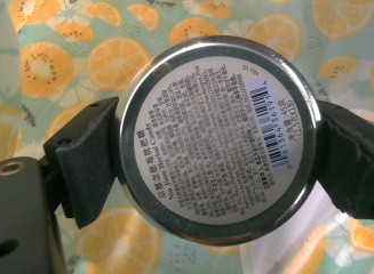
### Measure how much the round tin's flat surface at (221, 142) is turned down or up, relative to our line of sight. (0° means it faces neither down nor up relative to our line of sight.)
Down by 8°.

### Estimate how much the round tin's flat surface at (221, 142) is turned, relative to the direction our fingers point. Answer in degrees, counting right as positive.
2

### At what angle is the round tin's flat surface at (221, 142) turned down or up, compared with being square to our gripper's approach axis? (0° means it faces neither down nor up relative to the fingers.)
Up by 10°.

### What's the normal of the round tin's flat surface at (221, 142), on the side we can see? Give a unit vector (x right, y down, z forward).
(0.00, 0.12, -0.99)

